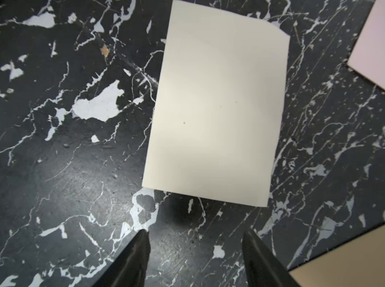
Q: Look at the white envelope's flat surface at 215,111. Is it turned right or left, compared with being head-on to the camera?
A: right
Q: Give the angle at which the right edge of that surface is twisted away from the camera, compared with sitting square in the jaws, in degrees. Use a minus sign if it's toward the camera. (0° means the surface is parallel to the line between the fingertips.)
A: 6
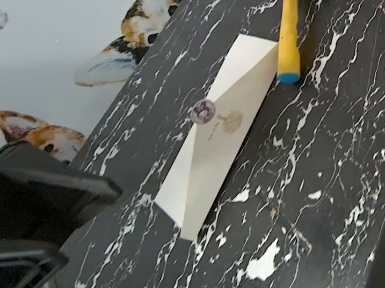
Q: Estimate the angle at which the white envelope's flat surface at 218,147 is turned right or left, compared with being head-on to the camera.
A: right by 19 degrees
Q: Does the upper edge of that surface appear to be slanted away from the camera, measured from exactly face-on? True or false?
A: false
